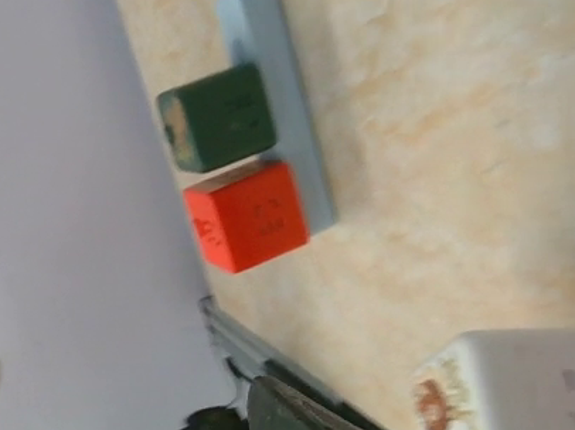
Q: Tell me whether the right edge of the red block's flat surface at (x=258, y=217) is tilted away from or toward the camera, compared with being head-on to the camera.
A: away
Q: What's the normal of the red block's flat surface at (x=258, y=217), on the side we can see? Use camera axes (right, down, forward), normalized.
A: [0.47, 0.10, -0.88]
